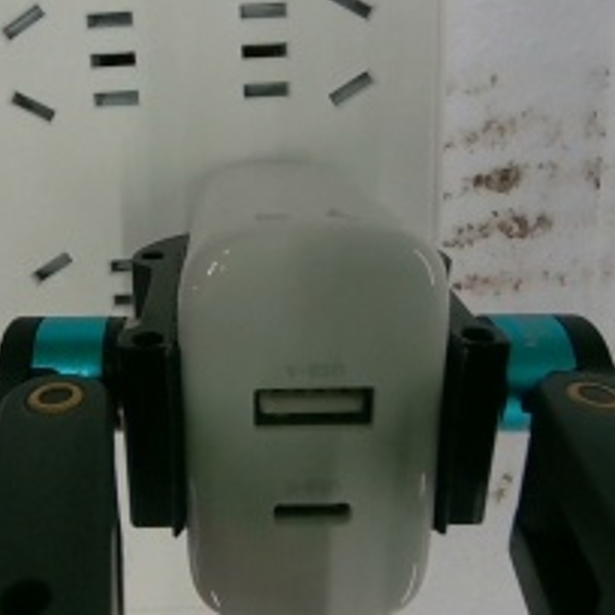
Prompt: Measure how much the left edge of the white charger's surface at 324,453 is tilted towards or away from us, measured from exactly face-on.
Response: towards by 10°

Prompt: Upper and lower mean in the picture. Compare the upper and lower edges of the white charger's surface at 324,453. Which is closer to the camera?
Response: upper

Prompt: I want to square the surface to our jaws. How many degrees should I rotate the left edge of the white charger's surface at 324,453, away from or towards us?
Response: 0°

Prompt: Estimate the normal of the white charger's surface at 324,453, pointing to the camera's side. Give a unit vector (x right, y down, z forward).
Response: [0.13, 0.37, -0.92]

